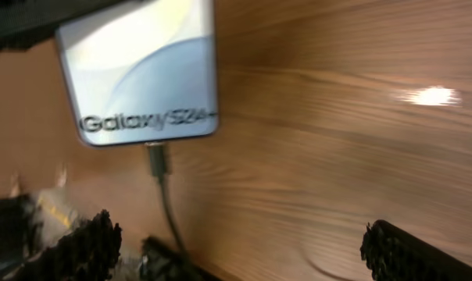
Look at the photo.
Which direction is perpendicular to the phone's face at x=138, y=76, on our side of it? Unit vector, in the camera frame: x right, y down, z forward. x=0.20, y=0.29, z=-0.94
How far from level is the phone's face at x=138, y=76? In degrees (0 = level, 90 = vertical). 48 degrees
